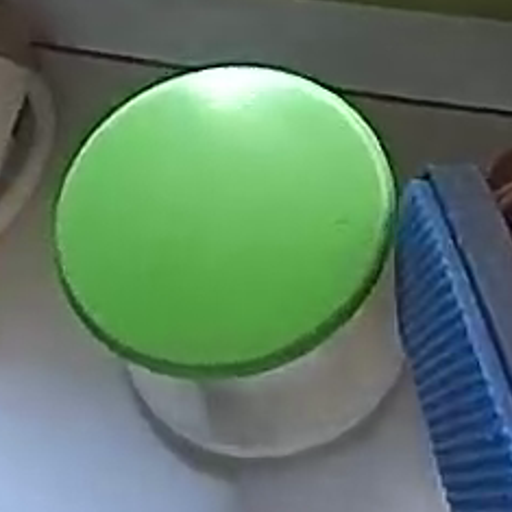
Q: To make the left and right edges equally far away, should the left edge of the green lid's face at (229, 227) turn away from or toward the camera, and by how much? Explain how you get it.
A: Normal (right, down, forward): x=-0.17, y=-0.37, z=-0.91
Result: Turn it toward the camera by 12°
